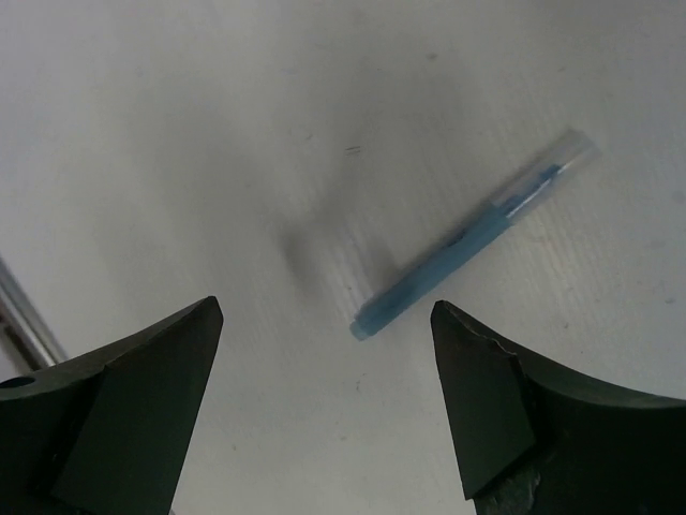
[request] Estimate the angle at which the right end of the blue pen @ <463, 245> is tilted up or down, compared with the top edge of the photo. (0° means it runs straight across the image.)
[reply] 40° up
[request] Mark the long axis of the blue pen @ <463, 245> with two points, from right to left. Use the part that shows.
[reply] <588, 139> and <354, 335>
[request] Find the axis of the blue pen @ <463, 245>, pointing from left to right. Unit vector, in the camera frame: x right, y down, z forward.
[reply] x=0.69, y=-0.64, z=-0.32
